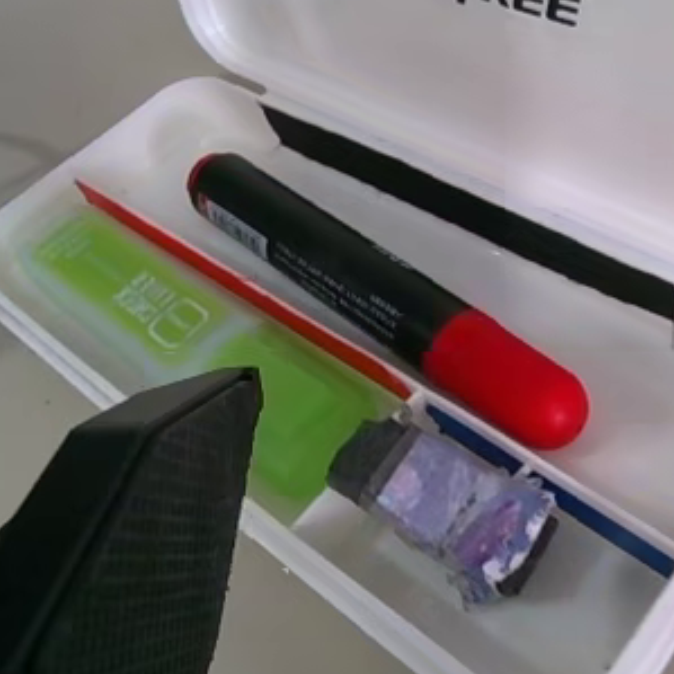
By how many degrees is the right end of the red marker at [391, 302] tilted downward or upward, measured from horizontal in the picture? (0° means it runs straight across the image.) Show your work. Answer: Ends: right [579, 432]; left [194, 167]
Result: 35 degrees downward
